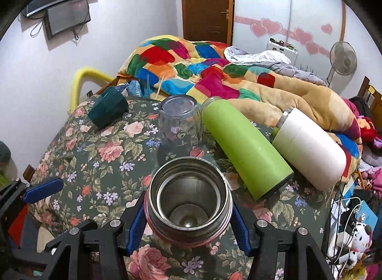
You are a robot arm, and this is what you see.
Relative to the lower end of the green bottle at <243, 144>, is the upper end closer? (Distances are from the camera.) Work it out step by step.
Ends: upper <206, 100>; lower <276, 190>
Axis, lower to upper (right, down, forward): (-0.40, -0.69, 0.60)
Result: Nope
